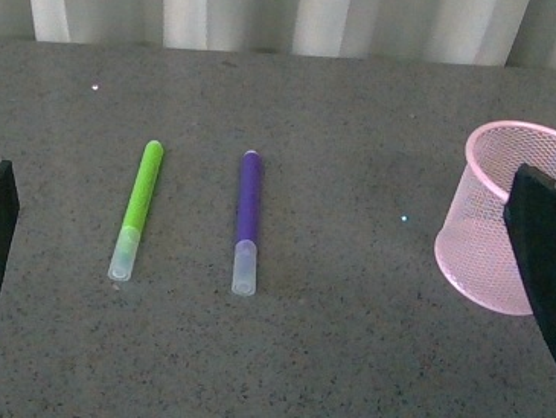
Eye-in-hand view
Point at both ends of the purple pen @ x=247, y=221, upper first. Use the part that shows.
x=252, y=151 and x=242, y=295

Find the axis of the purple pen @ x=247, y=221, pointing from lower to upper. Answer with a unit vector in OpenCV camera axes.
x=0.01, y=-0.69, z=0.72

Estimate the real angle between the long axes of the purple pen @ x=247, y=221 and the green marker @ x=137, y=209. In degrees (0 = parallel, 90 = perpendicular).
3°

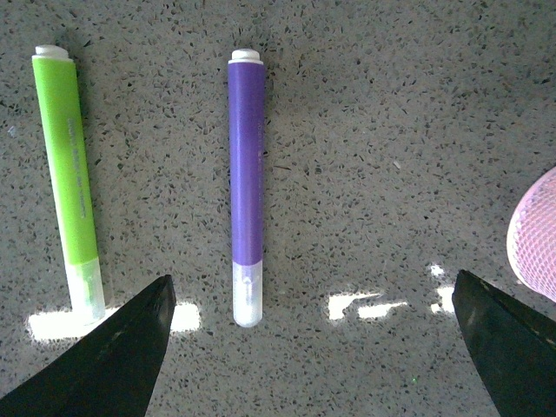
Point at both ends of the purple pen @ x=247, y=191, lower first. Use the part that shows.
x=248, y=327 and x=246, y=49

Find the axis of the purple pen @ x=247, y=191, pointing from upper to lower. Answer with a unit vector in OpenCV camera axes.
x=-0.02, y=0.97, z=0.26

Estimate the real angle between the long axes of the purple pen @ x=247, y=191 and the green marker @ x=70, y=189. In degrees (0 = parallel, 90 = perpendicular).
1°

